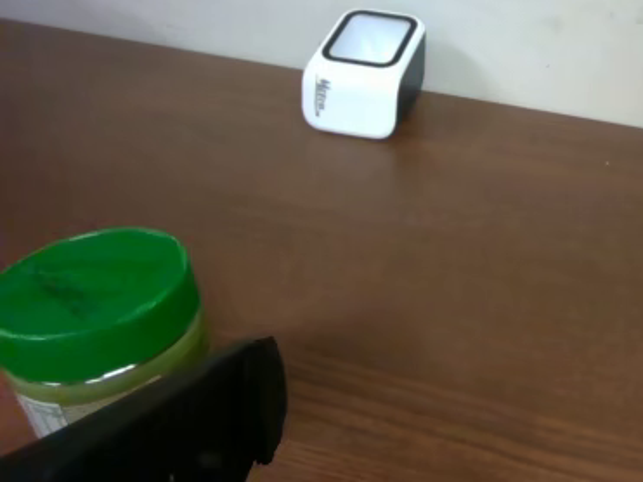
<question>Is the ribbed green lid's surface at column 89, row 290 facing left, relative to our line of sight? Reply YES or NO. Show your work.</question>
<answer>Normal (right, down, forward): x=-0.09, y=-0.80, z=-0.59
Result: YES</answer>
